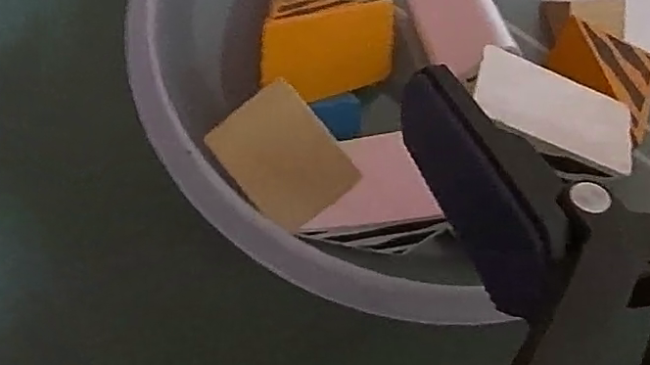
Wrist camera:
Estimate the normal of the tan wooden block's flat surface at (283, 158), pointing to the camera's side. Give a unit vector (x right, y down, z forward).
[0.12, 0.07, -0.99]

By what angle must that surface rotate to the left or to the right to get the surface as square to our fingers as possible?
turn it right by 12 deg

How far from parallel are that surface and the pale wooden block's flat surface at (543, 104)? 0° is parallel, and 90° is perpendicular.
28 deg

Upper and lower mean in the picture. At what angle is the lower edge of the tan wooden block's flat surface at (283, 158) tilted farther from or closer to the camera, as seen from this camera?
farther by 2 deg

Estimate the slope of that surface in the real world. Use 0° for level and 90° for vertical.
30 deg

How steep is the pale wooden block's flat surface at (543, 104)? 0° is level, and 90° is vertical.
10 deg

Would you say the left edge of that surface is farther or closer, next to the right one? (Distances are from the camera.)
closer

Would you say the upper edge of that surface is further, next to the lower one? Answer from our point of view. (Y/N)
Y

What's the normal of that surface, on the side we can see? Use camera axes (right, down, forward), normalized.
[0.27, -0.37, -0.89]

